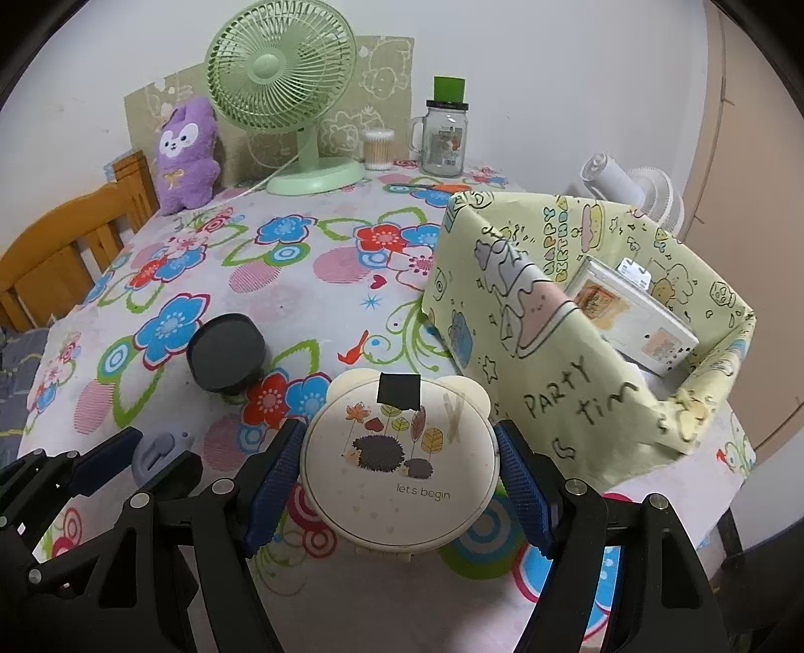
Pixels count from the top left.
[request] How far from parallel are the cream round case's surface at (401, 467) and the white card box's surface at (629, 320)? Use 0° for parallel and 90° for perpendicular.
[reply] 87 deg
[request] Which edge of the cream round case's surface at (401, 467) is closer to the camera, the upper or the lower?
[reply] lower
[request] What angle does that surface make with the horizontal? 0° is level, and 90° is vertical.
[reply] 5 deg
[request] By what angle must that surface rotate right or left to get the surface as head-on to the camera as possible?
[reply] turn it right by 2 deg
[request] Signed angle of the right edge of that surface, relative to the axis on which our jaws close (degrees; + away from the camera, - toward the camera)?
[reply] -2
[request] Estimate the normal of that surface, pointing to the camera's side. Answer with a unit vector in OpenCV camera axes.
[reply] (-0.03, -0.75, -0.66)
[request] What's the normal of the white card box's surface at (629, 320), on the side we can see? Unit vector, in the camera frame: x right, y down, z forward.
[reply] (-0.29, 0.59, -0.75)
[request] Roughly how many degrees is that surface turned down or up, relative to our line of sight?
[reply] down by 37 deg
